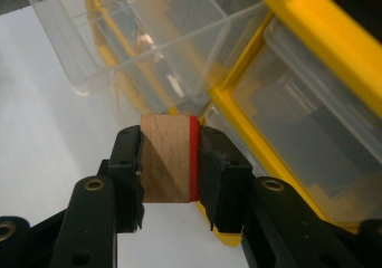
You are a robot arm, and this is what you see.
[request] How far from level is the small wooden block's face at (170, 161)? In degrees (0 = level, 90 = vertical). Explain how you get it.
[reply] Normal (right, down, forward): x=0.08, y=-0.04, z=-1.00
Up: x=0.23, y=-0.36, z=-0.90
Result: 21 degrees
